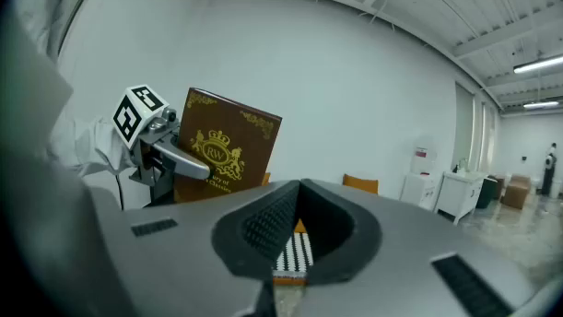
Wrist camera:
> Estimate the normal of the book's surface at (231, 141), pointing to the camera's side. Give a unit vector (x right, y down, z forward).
(-0.09, 0.37, -0.93)
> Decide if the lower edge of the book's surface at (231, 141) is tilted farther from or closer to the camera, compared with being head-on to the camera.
Farther from the camera
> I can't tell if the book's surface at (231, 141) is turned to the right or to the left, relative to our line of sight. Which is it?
To the left
